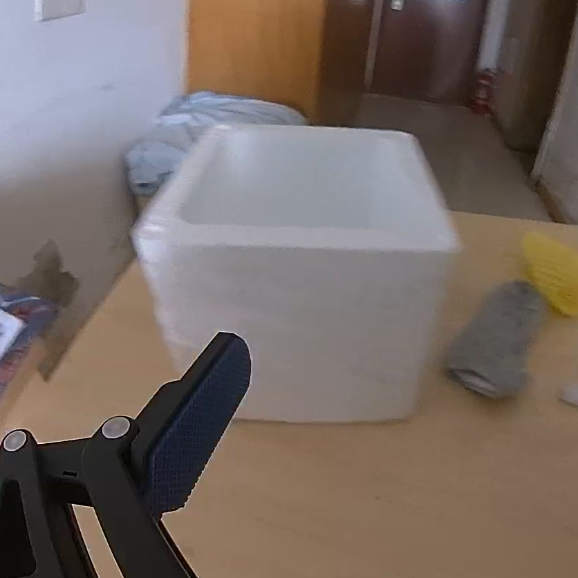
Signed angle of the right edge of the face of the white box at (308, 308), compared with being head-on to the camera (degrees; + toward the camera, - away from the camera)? 4
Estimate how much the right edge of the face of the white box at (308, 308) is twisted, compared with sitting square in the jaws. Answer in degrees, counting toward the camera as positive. -9
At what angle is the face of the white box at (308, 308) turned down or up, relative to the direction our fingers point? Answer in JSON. {"direction": "down", "degrees": 15}
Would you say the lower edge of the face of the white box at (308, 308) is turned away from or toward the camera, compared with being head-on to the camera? Away
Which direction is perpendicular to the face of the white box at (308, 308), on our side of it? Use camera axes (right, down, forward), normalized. x=-0.09, y=0.65, z=-0.76
